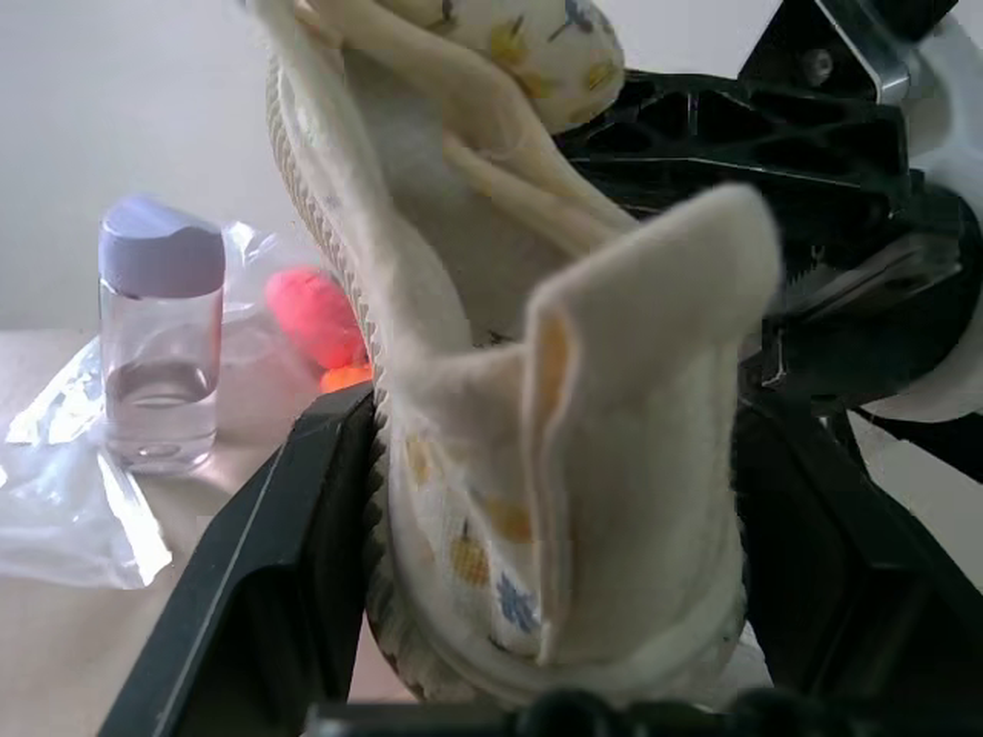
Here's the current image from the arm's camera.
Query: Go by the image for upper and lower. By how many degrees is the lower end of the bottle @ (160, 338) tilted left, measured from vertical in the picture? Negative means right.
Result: 0
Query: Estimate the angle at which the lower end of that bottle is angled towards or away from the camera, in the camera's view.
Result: 20° away
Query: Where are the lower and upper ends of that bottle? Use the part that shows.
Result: (161, 475) and (160, 198)
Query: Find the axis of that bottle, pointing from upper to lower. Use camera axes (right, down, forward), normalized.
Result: [-0.17, 0.93, 0.33]
